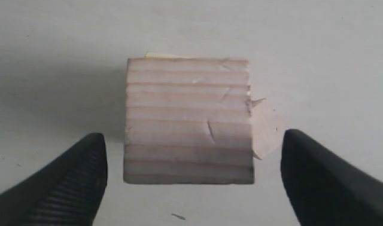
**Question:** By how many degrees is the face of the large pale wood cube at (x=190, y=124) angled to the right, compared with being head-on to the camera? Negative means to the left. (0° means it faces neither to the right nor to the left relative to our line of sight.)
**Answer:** 1

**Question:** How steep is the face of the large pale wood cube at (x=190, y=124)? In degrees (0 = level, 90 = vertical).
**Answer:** 2 deg.

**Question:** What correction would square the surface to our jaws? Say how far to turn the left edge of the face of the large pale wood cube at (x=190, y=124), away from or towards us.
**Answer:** 0 deg.

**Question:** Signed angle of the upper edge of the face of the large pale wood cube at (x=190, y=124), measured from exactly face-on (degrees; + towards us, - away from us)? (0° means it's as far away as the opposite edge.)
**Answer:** -1

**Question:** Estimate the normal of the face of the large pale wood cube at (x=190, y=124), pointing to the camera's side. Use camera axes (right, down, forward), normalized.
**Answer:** (0.03, -0.05, -1.00)

